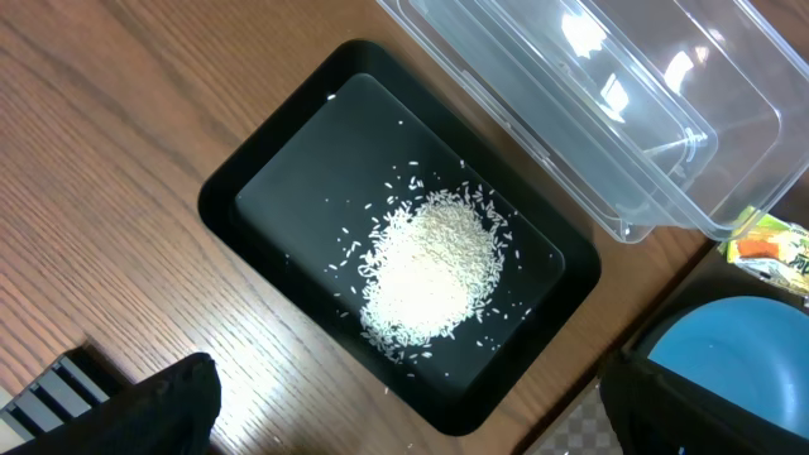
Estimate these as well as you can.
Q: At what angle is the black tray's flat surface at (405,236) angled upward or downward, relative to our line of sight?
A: 1° up
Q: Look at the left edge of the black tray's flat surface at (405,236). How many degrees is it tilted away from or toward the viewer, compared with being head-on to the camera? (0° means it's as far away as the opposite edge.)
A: 5° toward
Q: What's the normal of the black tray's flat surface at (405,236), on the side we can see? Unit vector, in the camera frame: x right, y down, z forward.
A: [0.09, -0.05, -1.00]
